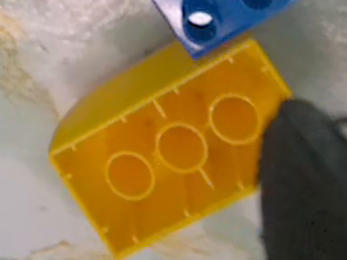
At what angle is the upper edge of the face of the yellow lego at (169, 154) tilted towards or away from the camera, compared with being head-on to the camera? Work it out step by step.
Normal (right, down, forward): [0.01, 0.52, -0.85]
Result: 33 degrees towards the camera

